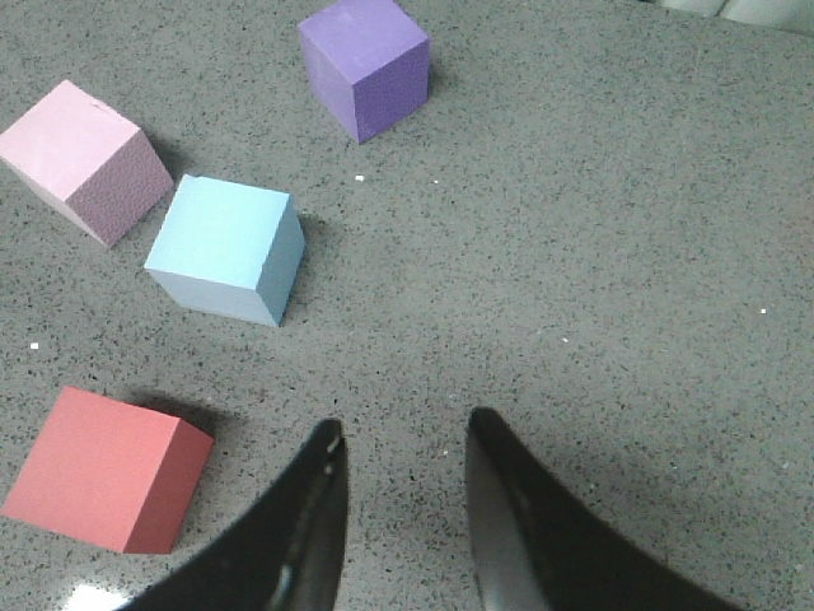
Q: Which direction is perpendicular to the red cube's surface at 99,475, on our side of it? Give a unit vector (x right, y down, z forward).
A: (0.00, -0.37, -0.93)
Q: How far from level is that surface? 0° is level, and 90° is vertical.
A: 1 degree
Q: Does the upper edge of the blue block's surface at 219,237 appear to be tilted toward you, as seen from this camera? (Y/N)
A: N
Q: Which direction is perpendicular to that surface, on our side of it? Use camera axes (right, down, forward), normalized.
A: (0.01, -0.36, -0.93)
